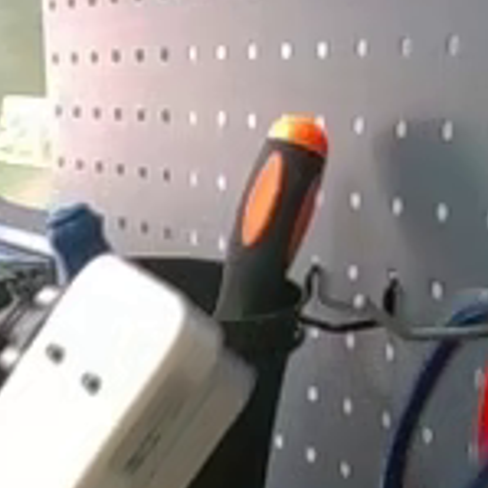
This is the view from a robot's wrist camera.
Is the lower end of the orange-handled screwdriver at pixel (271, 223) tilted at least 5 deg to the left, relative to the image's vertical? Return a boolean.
true
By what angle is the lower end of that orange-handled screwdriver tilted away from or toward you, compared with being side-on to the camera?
toward by 9 deg
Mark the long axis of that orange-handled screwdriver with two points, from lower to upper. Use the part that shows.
(239, 325) and (306, 117)
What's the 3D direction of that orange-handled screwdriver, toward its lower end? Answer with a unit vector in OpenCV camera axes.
x=-0.31, y=0.94, z=-0.13
